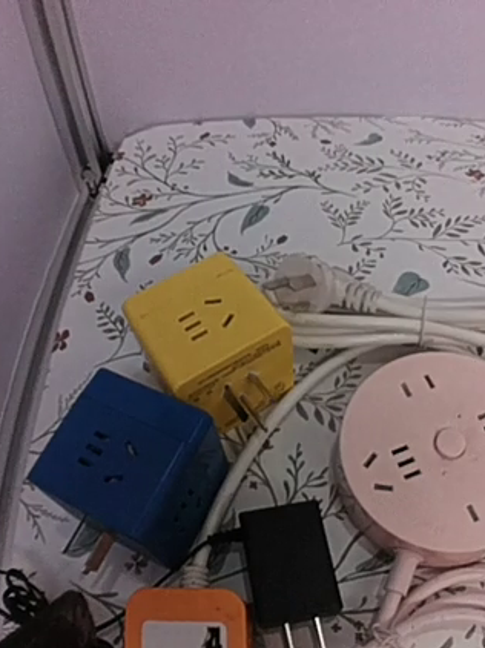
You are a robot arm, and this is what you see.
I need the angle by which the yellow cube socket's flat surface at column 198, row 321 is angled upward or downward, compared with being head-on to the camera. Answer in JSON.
{"direction": "up", "degrees": 39}
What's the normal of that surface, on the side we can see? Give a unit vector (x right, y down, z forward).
(-0.10, -0.61, -0.78)
